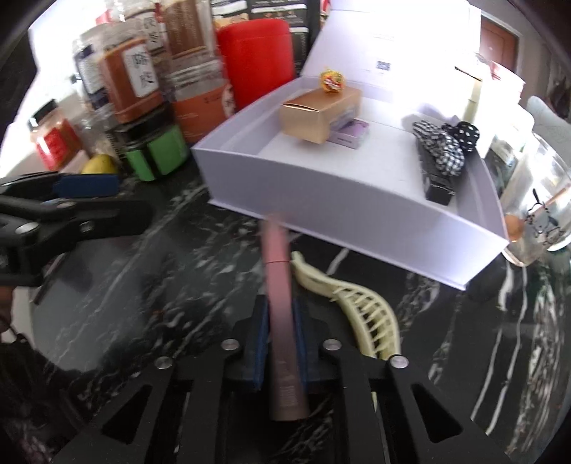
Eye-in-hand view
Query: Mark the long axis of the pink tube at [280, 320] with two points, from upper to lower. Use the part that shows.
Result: [273, 218] and [288, 421]
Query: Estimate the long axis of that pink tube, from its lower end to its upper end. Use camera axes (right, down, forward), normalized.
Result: (-0.08, -0.77, 0.63)
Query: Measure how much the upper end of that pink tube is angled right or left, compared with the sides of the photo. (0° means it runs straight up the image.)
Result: Left by 4 degrees.
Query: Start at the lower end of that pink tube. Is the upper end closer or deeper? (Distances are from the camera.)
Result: Deeper.
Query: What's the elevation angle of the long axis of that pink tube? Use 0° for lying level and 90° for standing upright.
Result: 3 degrees.
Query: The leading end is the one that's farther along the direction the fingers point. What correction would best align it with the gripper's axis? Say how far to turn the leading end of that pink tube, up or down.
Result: Turn it down by 39 degrees.
